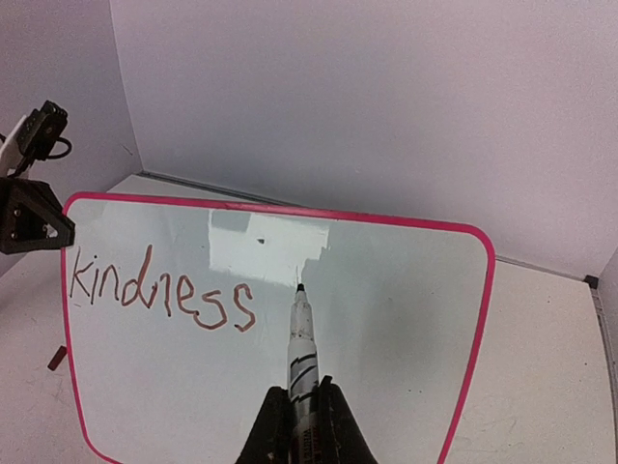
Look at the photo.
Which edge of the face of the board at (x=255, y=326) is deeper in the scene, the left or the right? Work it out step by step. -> Normal (right, down, forward): [-0.10, 0.04, -0.99]
Result: the left edge
